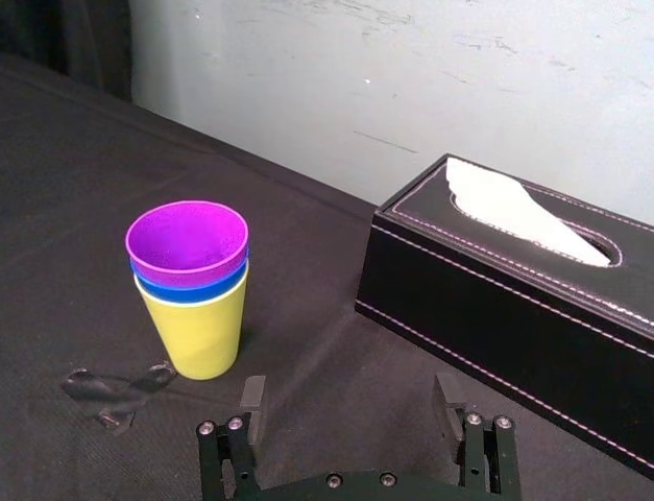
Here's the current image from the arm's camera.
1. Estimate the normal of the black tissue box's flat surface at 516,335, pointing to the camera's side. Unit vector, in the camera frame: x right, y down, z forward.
[-0.58, 0.48, -0.66]
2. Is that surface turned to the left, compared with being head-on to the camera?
yep
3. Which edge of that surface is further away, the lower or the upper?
the lower edge
